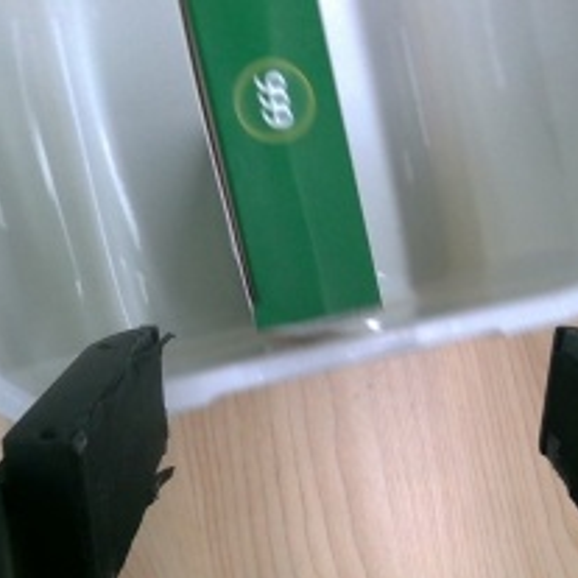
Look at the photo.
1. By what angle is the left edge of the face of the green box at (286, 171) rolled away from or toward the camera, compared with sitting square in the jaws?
Toward the camera by 3°
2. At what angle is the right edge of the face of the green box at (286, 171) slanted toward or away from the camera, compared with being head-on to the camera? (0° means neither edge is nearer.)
Away from the camera by 2°
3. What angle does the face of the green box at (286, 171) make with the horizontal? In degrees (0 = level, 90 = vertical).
2°
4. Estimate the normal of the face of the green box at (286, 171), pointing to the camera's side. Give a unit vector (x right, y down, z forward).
x=0.03, y=-0.06, z=-1.00
